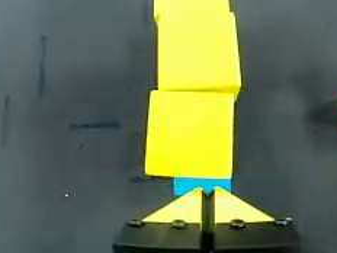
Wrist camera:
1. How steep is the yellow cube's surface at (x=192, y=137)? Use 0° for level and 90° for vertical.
1°
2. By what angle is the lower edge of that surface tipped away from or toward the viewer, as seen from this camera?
5° toward
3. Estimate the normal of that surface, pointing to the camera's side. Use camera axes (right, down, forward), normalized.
[-0.12, -0.12, -0.98]
